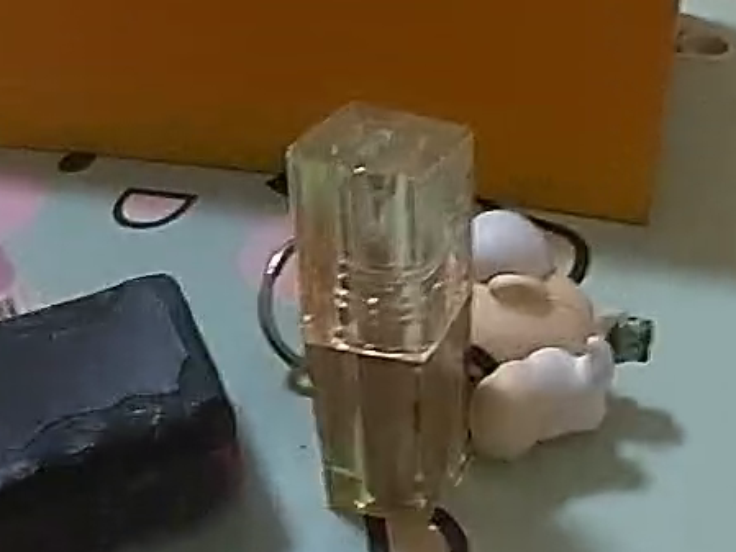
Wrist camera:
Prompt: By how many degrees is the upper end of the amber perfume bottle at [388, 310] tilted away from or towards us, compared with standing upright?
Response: 4 deg away from us.

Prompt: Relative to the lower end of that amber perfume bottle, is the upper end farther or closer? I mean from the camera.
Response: Closer.

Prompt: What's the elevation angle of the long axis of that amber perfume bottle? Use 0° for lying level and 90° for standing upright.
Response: 86 deg.

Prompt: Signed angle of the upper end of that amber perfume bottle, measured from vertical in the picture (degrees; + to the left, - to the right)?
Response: 2

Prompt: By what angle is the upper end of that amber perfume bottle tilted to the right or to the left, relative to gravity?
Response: 0 deg.

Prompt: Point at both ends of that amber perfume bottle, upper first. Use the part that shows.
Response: [379, 104] and [397, 516]

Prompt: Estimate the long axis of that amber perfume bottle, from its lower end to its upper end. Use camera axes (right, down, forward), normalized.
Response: (-0.05, -0.81, -0.58)

